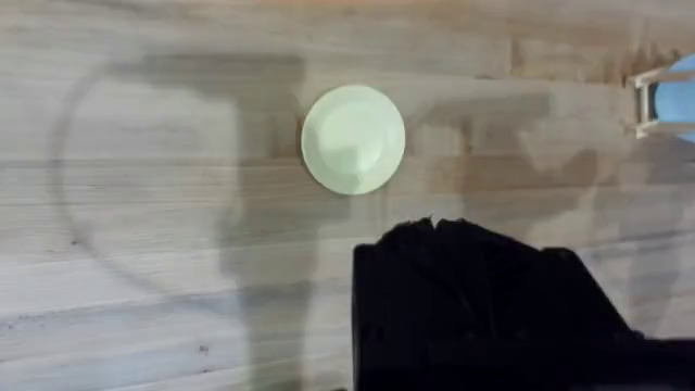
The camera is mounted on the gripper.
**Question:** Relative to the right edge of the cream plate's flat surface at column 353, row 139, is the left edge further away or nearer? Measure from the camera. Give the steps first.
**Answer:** Normal (right, down, forward): (0.31, 0.17, -0.94)
Result: nearer

